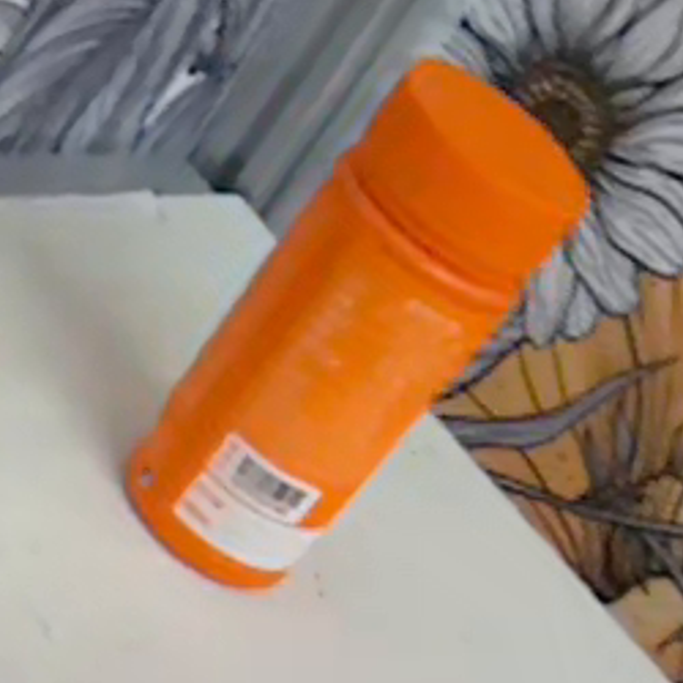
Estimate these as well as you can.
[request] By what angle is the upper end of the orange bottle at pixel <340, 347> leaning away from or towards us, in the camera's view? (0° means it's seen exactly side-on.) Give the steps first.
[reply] Ends: upper <520, 106>; lower <180, 559>
Axis, lower to upper (right, down, forward): [0.59, -0.75, -0.30]
Result: towards us by 18 deg
